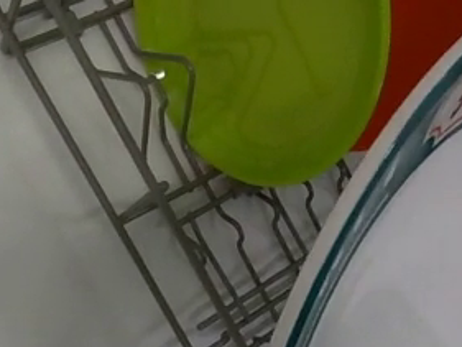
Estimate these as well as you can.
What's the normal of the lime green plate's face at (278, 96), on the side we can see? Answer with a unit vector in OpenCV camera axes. [-0.63, 0.25, -0.73]
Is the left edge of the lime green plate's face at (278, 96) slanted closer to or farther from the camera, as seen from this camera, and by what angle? Farther by 36°
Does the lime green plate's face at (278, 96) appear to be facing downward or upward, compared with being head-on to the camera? Down
